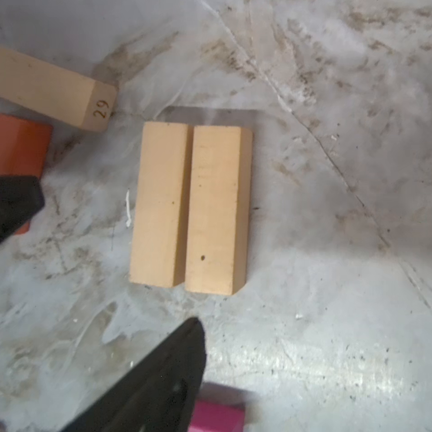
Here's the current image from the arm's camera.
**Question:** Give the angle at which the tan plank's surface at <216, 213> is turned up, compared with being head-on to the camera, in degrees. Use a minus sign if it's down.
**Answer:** -6

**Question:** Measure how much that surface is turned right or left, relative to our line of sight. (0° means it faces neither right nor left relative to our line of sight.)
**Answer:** 31° left

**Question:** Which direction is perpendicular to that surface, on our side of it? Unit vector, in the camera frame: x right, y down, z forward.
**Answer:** [-0.51, 0.10, -0.85]

